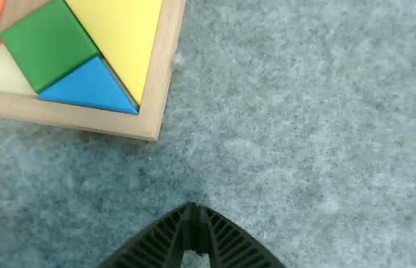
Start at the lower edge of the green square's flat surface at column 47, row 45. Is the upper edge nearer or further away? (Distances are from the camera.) Further away.
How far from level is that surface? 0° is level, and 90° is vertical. 2 degrees.
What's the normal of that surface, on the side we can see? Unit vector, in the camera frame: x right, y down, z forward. x=-0.01, y=-0.22, z=-0.98
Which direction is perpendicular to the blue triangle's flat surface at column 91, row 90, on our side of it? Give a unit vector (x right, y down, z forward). x=-0.01, y=-0.21, z=-0.98
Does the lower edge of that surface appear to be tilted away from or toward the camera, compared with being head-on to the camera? Toward.
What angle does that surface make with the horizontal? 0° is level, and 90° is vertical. 2 degrees.
